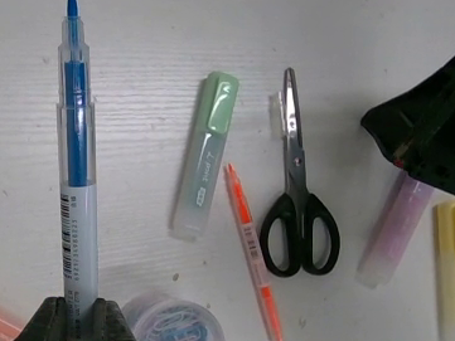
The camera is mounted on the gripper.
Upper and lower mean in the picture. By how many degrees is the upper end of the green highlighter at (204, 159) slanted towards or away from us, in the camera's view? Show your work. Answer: Ends: upper (224, 72); lower (185, 239)
Axis, lower to upper (right, down, forward): (0.20, -0.95, 0.23)
Result: 14° away
